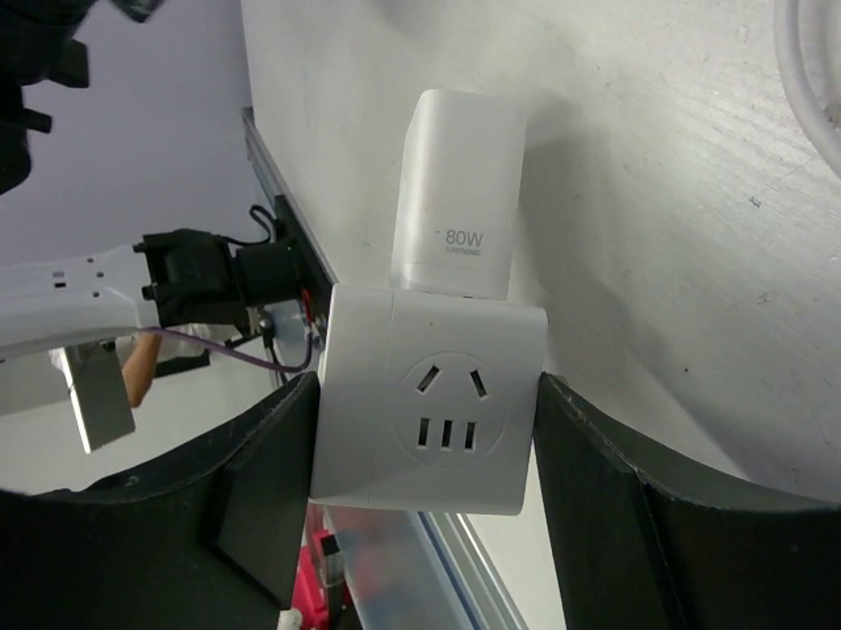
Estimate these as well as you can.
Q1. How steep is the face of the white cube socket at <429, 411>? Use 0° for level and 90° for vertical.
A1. 72 degrees

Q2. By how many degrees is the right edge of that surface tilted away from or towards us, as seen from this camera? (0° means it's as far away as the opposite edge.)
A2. 6 degrees away from us

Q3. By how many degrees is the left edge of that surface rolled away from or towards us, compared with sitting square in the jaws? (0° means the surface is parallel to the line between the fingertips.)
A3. 6 degrees towards us

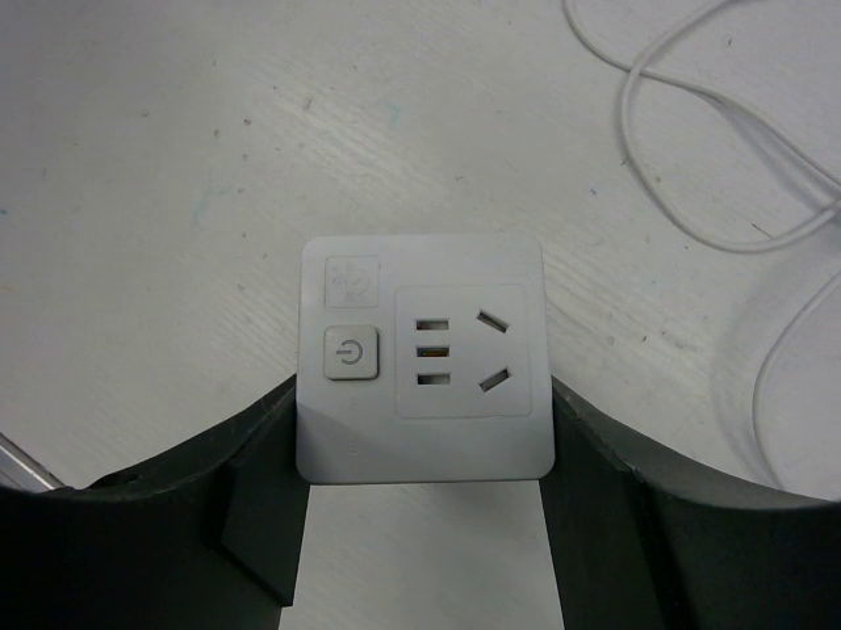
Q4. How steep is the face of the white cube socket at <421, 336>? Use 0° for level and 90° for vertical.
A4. 7 degrees

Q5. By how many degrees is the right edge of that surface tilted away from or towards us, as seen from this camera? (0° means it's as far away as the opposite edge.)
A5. 1 degree towards us

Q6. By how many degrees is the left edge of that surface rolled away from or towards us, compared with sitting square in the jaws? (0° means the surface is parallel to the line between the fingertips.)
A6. 0 degrees

